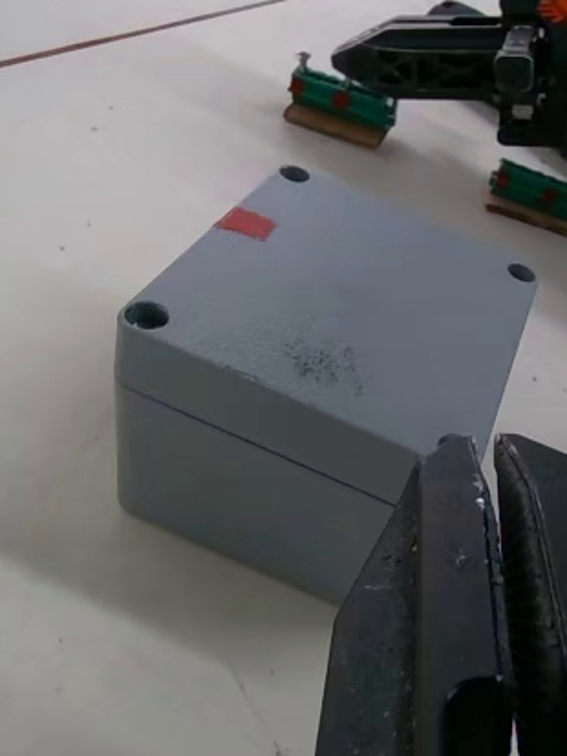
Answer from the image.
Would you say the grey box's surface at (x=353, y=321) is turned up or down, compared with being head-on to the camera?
up
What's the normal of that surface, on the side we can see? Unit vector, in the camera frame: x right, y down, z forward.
[0.18, -0.71, -0.68]
